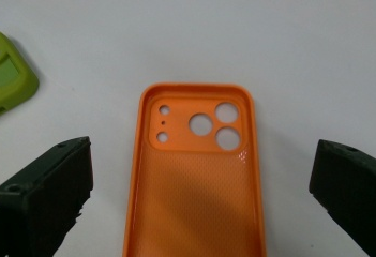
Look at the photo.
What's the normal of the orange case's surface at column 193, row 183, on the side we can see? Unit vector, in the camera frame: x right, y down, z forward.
x=0.00, y=-0.38, z=-0.92
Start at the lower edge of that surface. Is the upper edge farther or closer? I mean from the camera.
Farther
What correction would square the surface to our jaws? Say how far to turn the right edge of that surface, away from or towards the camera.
Turn it away from the camera by 3 degrees
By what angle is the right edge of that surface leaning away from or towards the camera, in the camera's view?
Away from the camera by 1 degree
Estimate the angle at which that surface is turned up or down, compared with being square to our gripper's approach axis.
Up by 40 degrees
